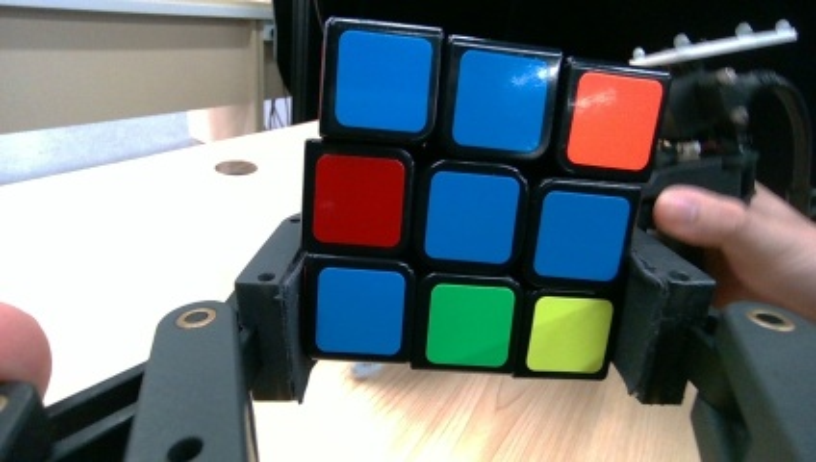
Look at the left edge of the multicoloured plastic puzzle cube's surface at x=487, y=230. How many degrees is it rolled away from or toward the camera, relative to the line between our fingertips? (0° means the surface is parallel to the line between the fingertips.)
0°
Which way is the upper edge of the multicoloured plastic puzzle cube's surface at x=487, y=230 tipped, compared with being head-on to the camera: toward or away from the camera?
toward the camera
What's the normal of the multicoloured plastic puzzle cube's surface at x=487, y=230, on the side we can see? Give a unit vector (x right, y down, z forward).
(0.00, 0.16, -0.99)
